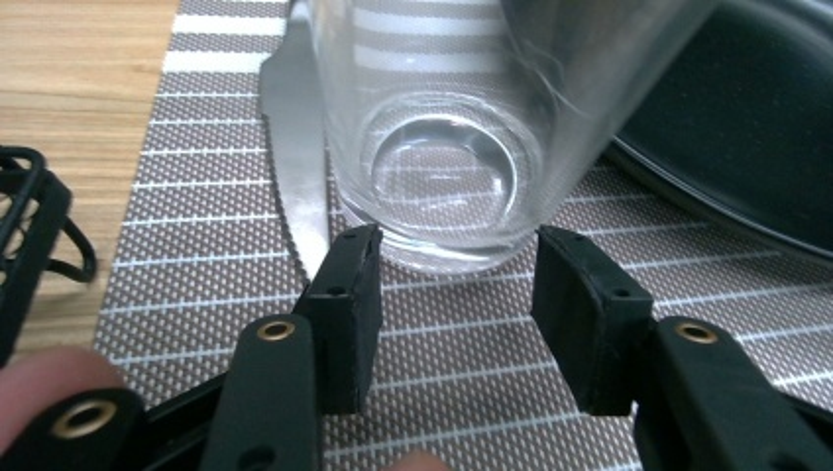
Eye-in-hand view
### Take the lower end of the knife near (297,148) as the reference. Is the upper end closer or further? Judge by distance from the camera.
further

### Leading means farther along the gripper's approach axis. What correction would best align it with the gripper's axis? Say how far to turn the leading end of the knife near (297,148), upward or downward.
turn it down by 43 degrees

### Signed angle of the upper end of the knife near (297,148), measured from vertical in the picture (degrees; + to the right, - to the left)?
-7

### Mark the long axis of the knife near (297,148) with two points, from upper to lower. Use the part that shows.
(279,0) and (313,279)

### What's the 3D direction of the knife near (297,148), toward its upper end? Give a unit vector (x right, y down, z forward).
(-0.23, -0.85, 0.48)

